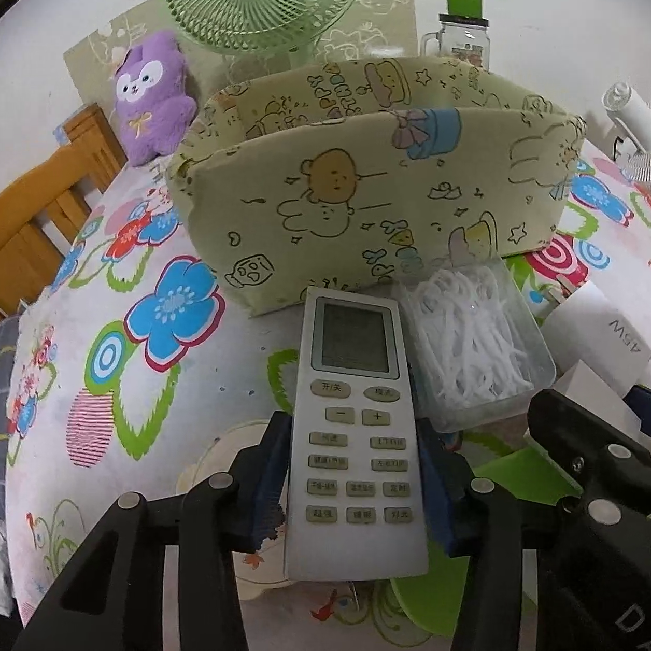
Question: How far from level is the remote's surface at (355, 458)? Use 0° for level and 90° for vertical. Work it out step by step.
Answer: Normal (right, down, forward): [0.11, -0.66, -0.74]
Up: [-0.18, -0.54, -0.82]
Result: 19 degrees.

